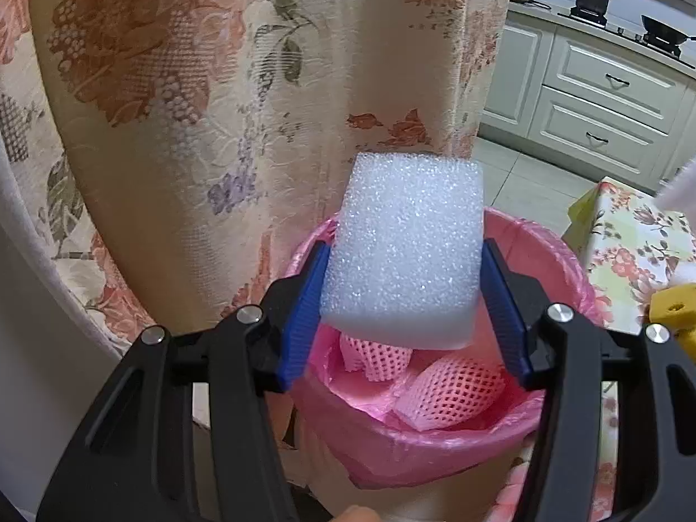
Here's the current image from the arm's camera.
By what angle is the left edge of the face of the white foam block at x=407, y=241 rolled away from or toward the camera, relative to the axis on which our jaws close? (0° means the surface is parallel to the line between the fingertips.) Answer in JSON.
{"direction": "away", "degrees": 2}
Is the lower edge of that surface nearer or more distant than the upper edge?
Nearer.
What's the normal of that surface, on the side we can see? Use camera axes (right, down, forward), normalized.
x=-0.16, y=-0.36, z=-0.92
